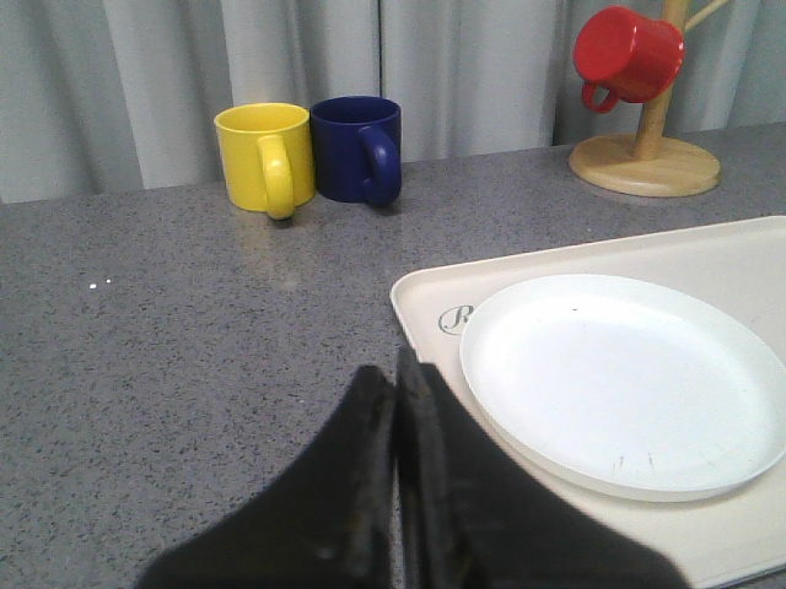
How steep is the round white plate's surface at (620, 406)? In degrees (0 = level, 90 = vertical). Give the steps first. Normal (right, down, forward): x=-0.03, y=-0.81, z=-0.58
Up: x=-0.02, y=-0.82, z=-0.57
Result: 1°
